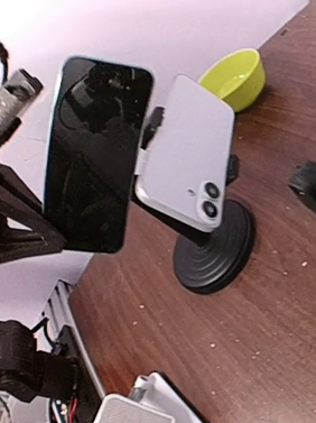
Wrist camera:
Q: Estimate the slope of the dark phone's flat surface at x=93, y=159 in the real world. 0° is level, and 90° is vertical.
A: 77°.
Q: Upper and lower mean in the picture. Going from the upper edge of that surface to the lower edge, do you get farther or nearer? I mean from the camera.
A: Farther.
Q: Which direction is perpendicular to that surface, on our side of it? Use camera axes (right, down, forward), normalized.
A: x=0.08, y=0.40, z=-0.91
